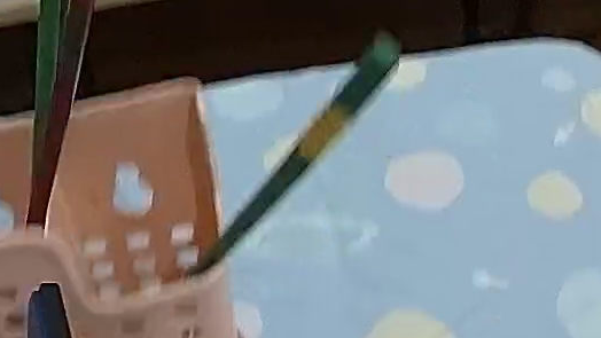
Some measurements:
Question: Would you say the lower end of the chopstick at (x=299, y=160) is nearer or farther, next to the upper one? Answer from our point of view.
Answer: farther

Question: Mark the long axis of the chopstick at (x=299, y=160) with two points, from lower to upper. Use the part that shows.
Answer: (x=196, y=274) and (x=396, y=41)

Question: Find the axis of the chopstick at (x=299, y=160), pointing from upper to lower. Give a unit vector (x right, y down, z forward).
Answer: x=-0.47, y=0.51, z=0.72

